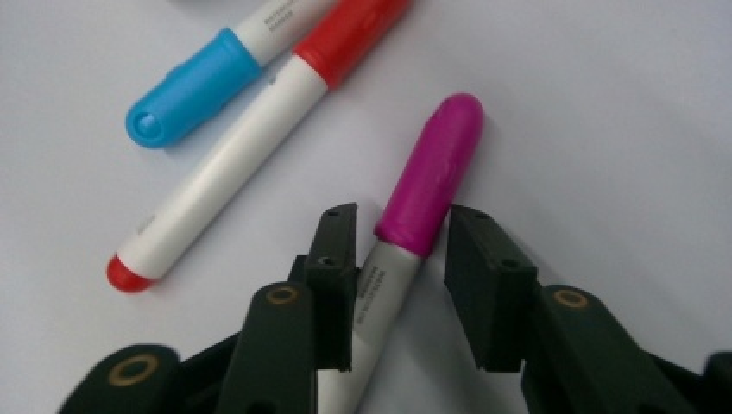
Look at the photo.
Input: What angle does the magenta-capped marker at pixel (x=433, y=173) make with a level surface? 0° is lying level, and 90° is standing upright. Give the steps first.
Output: Ends: upper (x=468, y=94); lower (x=401, y=248)
Axis, lower to upper (right, down, forward): [0.41, -0.91, 0.06]
Up: [-0.15, -0.15, -0.98]
Result: 1 degree
